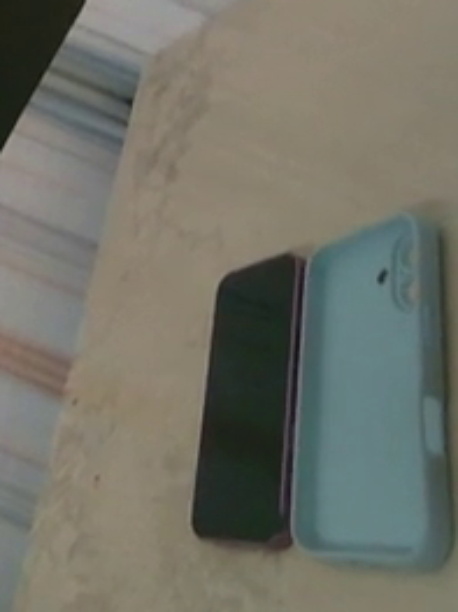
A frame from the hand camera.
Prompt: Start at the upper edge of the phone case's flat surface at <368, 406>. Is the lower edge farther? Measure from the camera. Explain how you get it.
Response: Normal (right, down, forward): [-0.82, -0.32, -0.47]
Result: nope

